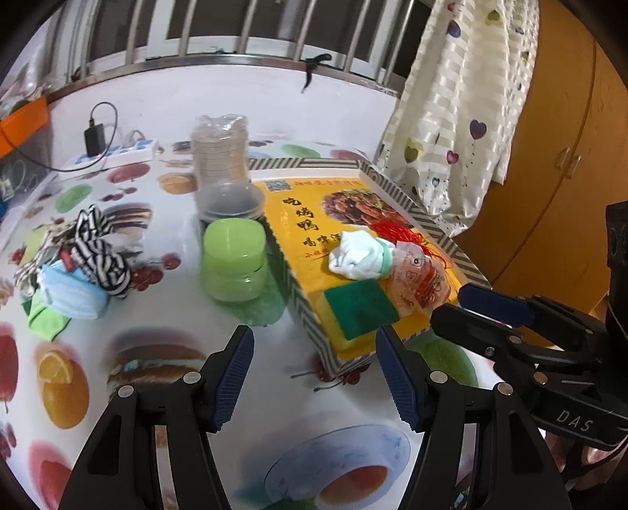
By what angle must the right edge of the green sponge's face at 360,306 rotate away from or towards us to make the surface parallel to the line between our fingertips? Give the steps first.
Normal (right, down, forward): x=0.17, y=-0.68, z=-0.71
Line between the fingertips: x=1.00, y=0.01, z=0.02
Result: Turn it 9 degrees towards us
